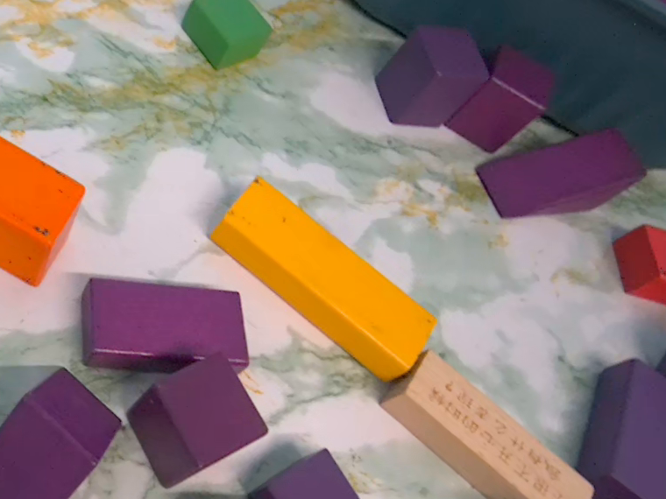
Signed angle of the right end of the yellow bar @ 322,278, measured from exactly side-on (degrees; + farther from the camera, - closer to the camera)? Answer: 8
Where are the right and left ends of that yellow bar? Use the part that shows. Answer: 418,361 and 234,203
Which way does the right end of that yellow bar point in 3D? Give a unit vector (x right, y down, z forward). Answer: (0.74, 0.67, 0.12)
